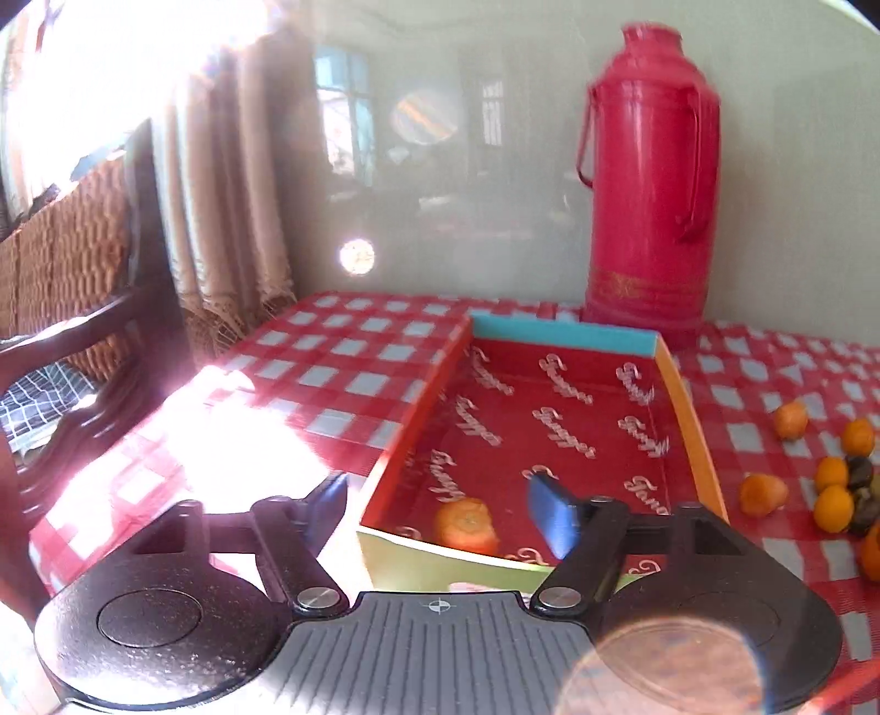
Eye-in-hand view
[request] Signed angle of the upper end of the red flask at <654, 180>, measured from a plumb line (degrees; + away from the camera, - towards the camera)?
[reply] -1
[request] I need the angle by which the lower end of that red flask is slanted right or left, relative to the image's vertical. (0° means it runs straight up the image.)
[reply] Left by 2°.
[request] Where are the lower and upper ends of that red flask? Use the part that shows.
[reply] <638, 340> and <647, 23>
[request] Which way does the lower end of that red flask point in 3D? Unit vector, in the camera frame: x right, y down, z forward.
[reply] x=0.07, y=0.88, z=0.48
